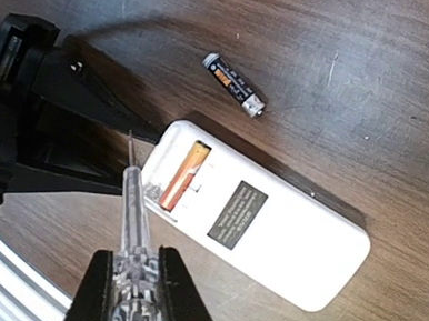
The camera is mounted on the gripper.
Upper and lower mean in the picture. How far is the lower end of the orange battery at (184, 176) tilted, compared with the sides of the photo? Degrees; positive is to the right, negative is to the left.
-32
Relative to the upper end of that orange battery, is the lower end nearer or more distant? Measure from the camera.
More distant.
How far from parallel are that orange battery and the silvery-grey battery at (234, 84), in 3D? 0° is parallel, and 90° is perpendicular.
74 deg.
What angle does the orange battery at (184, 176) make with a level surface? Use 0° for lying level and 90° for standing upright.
2 deg.
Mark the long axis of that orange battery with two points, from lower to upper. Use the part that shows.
(163, 208) and (204, 144)
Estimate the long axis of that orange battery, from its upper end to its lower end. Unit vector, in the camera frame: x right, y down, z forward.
x=-0.51, y=0.84, z=0.20
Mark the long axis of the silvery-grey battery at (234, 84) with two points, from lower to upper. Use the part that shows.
(262, 113) and (206, 56)
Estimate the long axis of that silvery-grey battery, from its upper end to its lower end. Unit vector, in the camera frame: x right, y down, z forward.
x=0.67, y=0.74, z=-0.01
